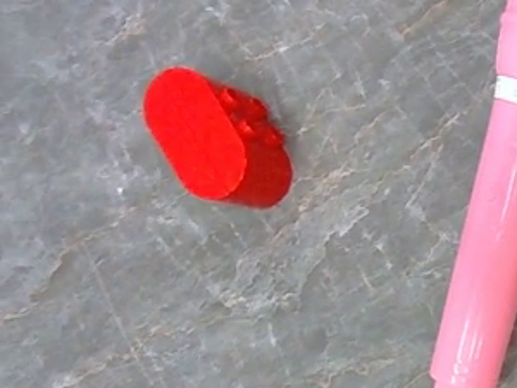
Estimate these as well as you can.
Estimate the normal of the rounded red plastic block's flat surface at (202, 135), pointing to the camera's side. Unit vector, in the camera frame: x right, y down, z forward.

[-0.61, -0.11, -0.78]

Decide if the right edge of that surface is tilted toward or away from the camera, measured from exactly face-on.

toward the camera

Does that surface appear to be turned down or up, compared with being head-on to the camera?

up

